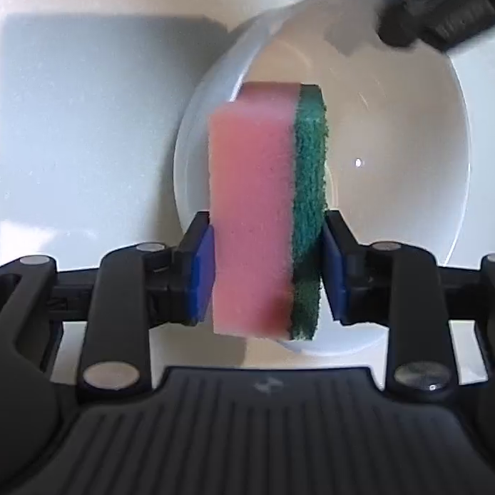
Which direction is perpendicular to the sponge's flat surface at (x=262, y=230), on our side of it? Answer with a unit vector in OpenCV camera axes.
x=-0.15, y=0.37, z=-0.92

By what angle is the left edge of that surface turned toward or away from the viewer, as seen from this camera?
away by 8°

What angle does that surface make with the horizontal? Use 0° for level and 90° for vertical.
42°

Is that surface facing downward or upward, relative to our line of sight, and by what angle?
down by 20°

